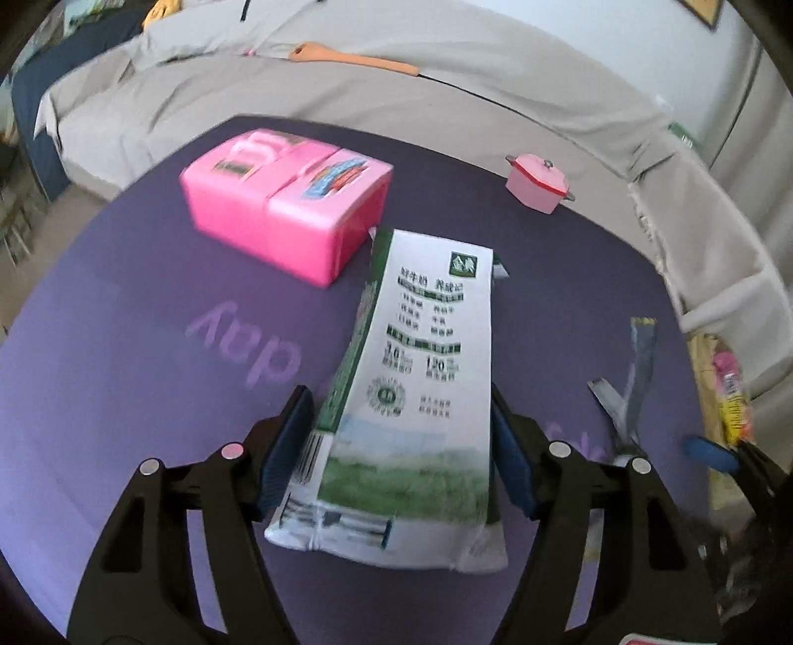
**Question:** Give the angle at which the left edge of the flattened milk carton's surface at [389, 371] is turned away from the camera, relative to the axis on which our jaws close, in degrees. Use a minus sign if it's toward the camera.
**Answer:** -3

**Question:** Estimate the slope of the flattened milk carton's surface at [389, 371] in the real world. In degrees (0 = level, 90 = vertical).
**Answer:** 8°

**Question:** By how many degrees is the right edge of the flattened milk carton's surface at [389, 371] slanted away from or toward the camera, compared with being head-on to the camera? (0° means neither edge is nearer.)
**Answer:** away from the camera by 4°

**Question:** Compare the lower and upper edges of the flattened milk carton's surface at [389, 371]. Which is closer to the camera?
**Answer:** the lower edge

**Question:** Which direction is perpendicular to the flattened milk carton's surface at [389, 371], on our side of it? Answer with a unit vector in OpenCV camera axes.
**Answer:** (0.08, -0.58, -0.81)

